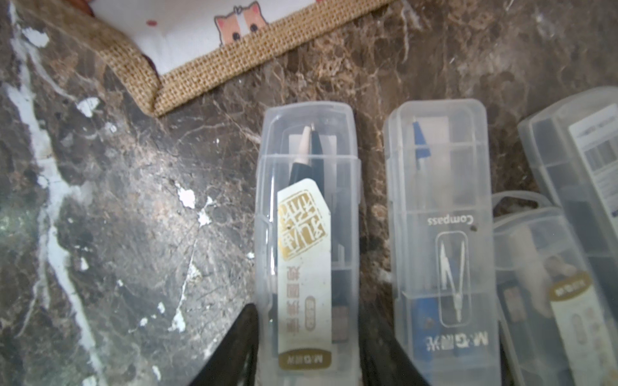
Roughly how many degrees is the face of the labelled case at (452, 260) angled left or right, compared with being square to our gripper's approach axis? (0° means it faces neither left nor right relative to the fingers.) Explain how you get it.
Normal (right, down, forward): (-0.01, -0.01, -1.00)
Fingers: (0.00, -0.45, 0.89)
Result: 0°
